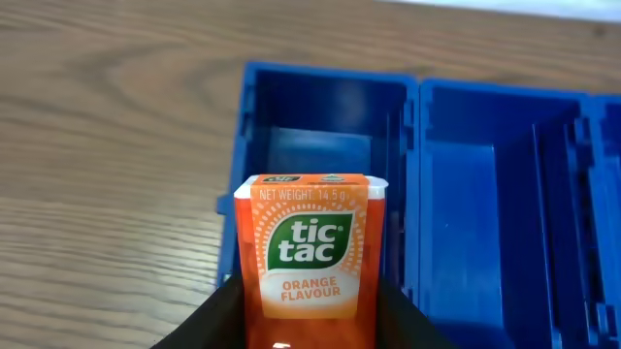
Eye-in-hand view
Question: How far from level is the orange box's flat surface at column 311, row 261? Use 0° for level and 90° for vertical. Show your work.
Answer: Normal (right, down, forward): (-0.03, 0.16, -0.99)
Up: (0.08, -0.24, -0.97)
Result: 24 degrees

